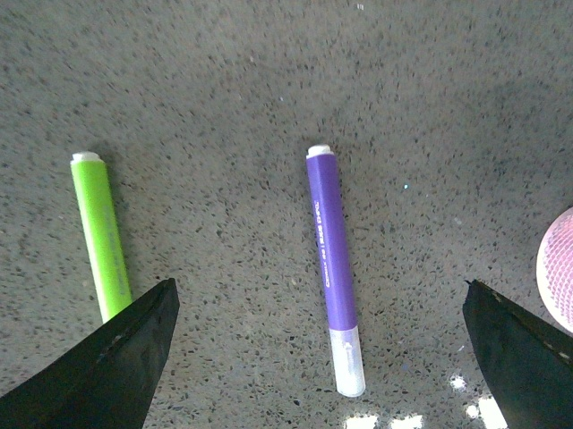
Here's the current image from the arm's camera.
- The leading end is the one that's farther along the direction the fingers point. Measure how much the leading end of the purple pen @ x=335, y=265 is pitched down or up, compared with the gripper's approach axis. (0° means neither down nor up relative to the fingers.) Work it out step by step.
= Ends: upper x=318, y=145; lower x=354, y=396
Axis, lower to upper (right, down, forward): x=-0.14, y=-0.99, z=0.02
Fingers: x=0.00, y=-0.49, z=0.87
Result: 60° up.
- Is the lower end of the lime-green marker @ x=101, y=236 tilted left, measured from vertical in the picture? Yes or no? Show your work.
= Ends: lower x=118, y=318; upper x=85, y=152
Result: No.
